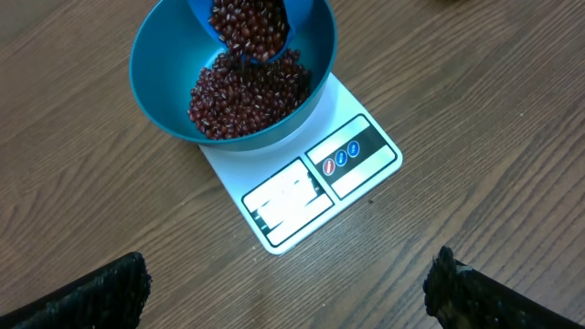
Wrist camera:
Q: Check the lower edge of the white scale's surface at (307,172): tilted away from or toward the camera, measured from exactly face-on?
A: toward
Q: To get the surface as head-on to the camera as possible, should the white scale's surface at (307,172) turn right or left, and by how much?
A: turn it 3 degrees right
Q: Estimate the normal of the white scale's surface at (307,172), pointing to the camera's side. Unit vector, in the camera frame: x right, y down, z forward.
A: (-0.10, -0.26, -0.96)
